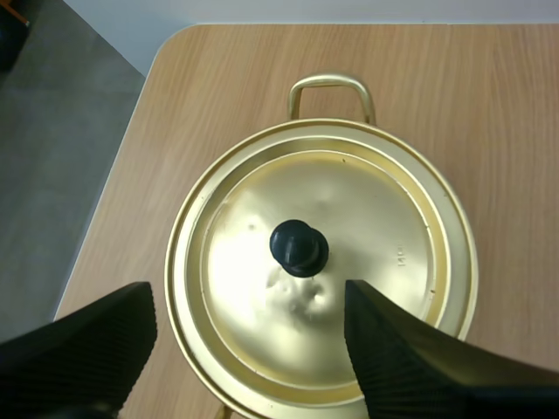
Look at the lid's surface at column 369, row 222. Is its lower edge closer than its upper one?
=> yes
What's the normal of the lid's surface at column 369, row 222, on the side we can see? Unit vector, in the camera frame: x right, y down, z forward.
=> x=-0.27, y=-0.30, z=-0.92
